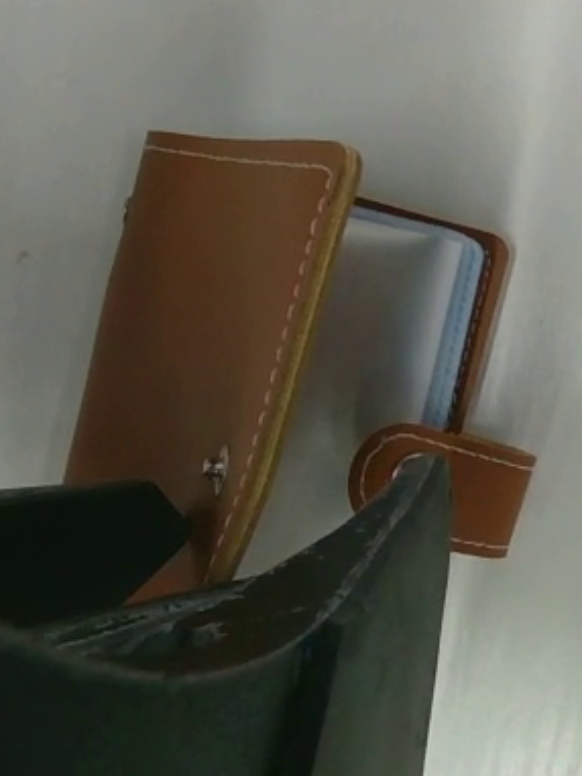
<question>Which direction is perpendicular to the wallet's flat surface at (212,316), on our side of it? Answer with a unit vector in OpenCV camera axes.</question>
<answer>x=-0.89, y=-0.14, z=-0.44</answer>
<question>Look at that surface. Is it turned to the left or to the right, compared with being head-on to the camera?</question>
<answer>Left</answer>
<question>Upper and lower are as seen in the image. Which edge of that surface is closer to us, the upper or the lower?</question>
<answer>Lower</answer>
